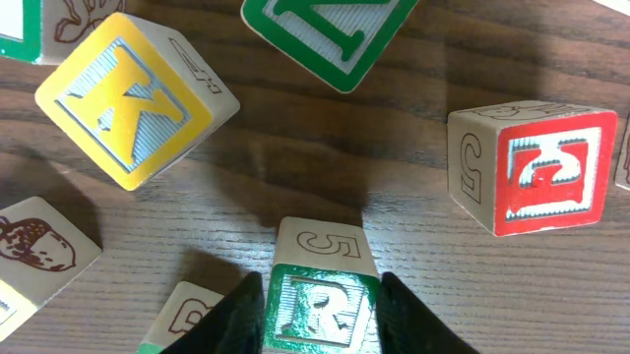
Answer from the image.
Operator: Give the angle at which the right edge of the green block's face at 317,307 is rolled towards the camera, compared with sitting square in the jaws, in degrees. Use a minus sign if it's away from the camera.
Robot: -1
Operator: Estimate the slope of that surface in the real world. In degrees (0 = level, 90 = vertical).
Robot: 10°
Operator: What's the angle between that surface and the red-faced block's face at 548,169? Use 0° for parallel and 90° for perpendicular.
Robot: 10°
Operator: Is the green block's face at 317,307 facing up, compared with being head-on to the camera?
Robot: no
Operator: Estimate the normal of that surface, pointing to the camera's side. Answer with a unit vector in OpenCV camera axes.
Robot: [0.02, 0.14, -0.99]
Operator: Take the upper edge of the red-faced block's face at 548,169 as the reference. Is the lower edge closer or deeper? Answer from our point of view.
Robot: deeper
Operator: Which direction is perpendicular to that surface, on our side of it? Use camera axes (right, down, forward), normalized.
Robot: [-0.01, 0.31, -0.95]
